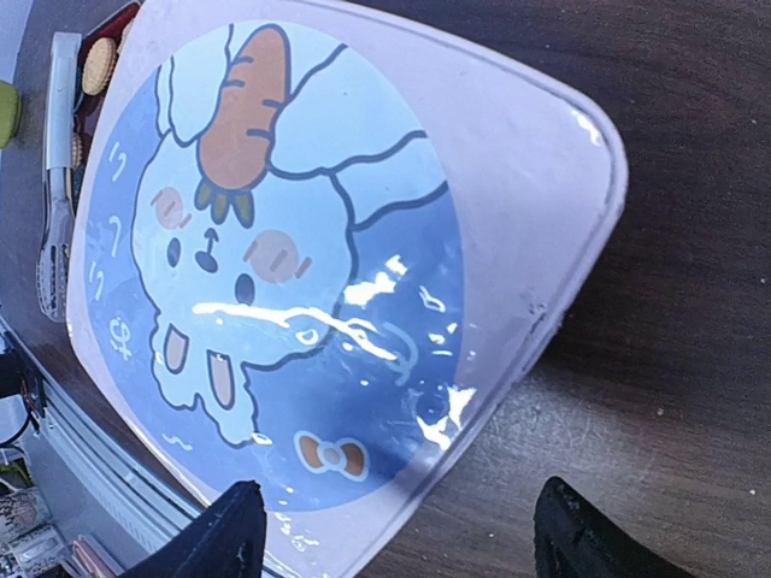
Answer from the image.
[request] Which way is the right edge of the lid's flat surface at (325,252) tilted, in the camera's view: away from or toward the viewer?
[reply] toward the viewer
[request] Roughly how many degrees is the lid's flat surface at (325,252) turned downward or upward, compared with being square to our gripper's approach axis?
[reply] 15 deg upward
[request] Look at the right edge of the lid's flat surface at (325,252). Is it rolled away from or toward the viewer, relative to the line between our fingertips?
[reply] toward the viewer
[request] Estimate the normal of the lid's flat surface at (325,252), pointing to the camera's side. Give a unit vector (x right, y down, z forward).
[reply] (-0.38, 0.16, -0.91)
